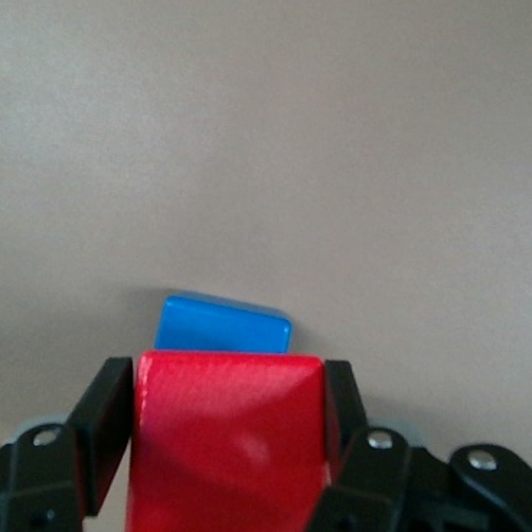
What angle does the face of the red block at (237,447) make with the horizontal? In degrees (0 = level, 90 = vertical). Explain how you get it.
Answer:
Normal (right, down, forward): [0.04, 0.01, -1.00]
Up: [0.03, 0.02, -1.00]
Result: 1 degree.
